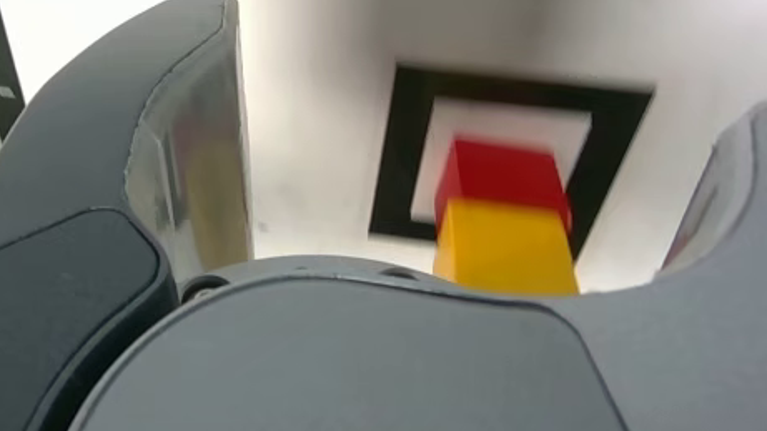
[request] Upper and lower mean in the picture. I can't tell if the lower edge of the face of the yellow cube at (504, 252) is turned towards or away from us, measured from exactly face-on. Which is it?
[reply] towards
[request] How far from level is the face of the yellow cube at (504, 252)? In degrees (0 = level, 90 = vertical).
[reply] 87 degrees
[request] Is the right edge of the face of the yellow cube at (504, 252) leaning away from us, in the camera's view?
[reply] yes
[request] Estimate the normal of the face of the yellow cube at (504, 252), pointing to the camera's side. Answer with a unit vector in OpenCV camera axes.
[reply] x=0.11, y=-0.62, z=-0.78
